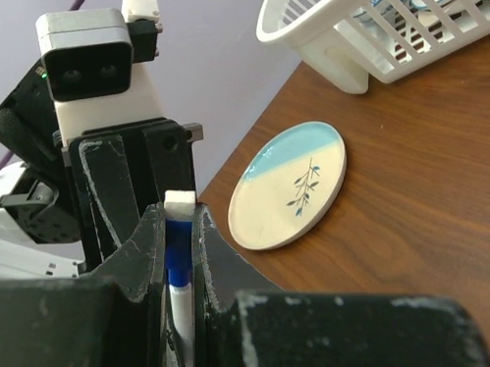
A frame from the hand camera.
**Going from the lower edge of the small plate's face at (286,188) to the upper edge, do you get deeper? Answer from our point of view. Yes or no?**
Yes.

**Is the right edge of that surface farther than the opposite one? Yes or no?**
No.

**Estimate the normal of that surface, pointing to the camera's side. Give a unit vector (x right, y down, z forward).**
(-0.70, -0.51, -0.49)

